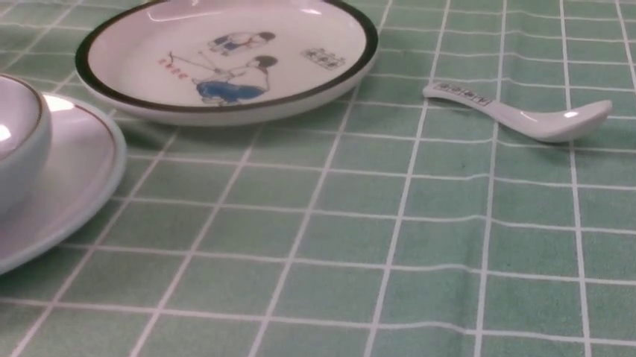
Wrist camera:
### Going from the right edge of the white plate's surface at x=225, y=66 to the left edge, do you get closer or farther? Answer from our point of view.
Farther.

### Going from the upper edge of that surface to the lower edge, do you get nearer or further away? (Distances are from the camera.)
Nearer.

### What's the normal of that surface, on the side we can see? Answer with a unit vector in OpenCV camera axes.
(-0.10, -0.80, -0.58)

